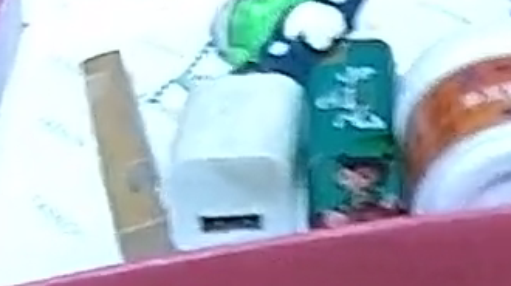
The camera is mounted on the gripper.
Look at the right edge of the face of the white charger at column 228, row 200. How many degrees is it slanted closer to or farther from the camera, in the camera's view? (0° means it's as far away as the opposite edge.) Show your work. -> Normal (right, down, forward): (-0.12, 0.47, -0.87)
Result: Closer to the camera by 9 degrees.
